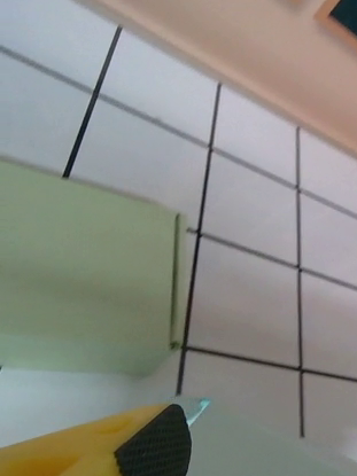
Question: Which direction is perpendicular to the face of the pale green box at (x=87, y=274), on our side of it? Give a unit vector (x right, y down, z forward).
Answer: [0.39, -0.48, -0.79]

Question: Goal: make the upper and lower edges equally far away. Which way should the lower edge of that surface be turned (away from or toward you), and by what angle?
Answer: turn it 26° away from me

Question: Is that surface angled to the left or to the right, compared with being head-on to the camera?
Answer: to the right

